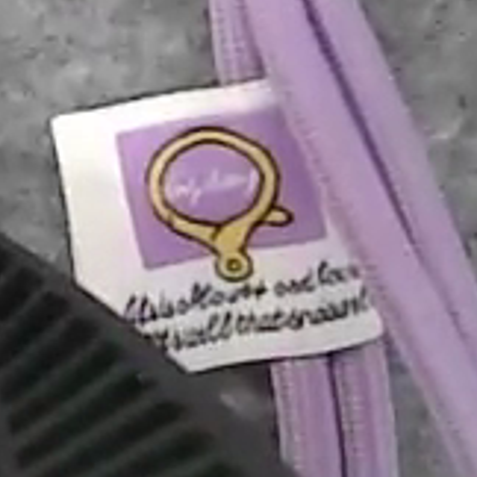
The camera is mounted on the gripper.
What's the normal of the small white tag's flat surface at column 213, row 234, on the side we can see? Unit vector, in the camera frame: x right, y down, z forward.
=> [0.24, 0.05, -0.97]
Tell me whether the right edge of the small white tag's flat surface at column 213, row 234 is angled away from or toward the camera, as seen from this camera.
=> Away
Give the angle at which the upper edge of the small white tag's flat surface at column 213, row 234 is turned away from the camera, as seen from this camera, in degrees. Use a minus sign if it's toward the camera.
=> -3
